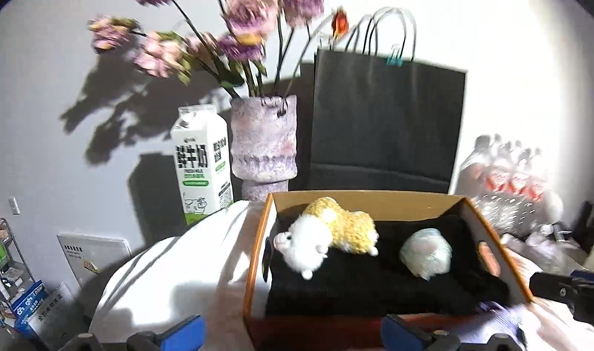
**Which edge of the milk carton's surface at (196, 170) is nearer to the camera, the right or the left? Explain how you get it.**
Normal (right, down, forward): (-0.15, 0.31, -0.94)
Result: right

